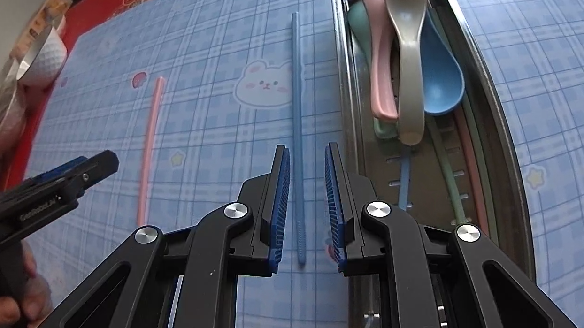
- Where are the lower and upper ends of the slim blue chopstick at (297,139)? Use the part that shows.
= (300,265) and (295,12)
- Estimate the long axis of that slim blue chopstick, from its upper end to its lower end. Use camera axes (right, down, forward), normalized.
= (0.01, 0.95, -0.31)
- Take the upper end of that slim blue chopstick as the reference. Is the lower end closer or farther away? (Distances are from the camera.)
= closer
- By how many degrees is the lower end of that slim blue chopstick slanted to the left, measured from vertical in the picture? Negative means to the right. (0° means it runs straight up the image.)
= -1
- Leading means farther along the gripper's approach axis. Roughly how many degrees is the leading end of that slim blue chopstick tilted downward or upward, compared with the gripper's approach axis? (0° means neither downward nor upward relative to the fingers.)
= up by 42°
